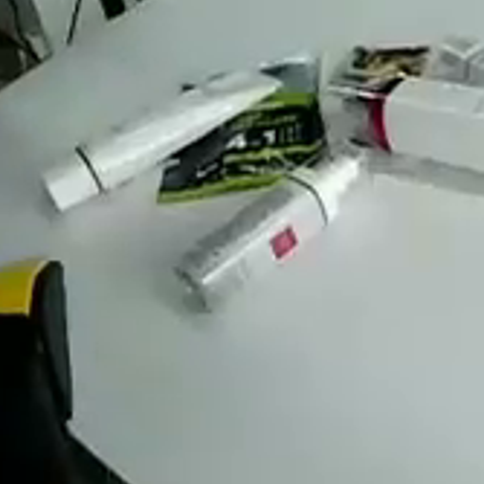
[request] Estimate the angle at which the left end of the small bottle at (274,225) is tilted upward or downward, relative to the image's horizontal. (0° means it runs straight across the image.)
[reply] 37° down
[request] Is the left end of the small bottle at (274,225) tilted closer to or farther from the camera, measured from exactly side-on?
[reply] closer
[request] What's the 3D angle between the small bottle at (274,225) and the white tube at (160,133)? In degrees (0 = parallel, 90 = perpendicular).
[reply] 3°
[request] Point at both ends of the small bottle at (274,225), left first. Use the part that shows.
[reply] (187,290) and (360,158)
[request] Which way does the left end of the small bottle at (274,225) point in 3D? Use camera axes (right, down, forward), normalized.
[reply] x=-0.75, y=0.58, z=-0.32
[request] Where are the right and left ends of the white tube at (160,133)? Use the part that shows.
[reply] (272,70) and (48,195)
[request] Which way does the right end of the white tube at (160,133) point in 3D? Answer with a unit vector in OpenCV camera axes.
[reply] x=0.78, y=-0.56, z=0.28
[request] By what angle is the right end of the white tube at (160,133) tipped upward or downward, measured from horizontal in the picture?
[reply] 29° up
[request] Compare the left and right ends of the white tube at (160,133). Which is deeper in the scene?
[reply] right
